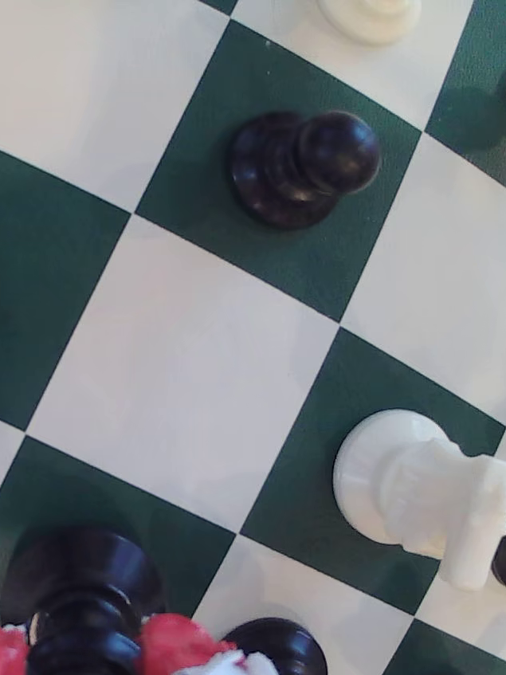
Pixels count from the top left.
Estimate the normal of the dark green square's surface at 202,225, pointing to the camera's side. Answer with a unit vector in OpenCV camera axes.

x=0.25, y=0.04, z=-0.97

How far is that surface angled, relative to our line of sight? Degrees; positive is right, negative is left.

12

